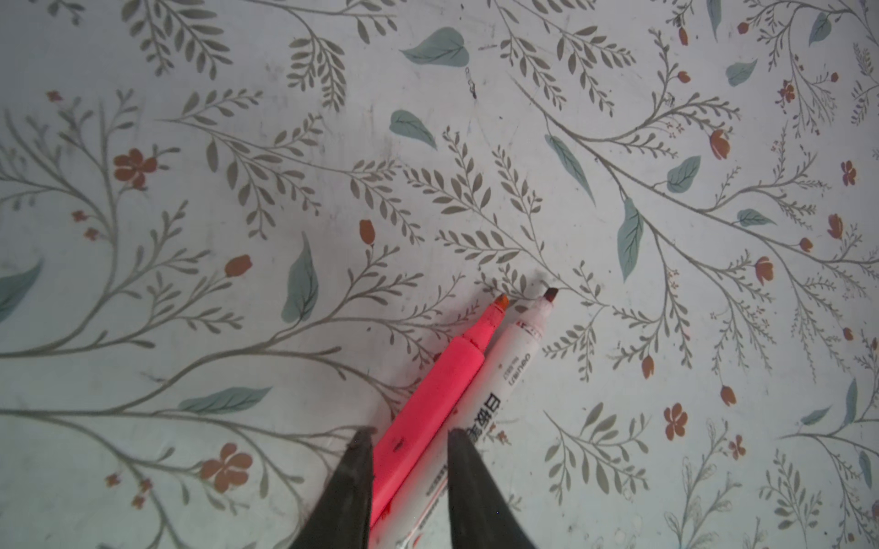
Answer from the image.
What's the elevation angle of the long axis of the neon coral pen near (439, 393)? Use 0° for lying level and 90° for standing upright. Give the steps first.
Ends: upper (504, 295); lower (359, 512)
Axis, lower to upper (right, down, forward): (0.59, -0.75, 0.29)
Up: (0.31, -0.06, -0.95)
Result: 2°.
